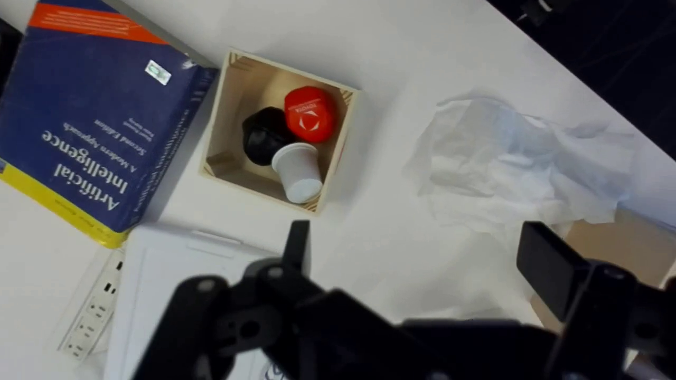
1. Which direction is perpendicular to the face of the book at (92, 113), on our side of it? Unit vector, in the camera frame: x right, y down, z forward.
(-0.14, 0.18, -0.98)
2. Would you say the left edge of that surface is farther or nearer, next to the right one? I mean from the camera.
farther
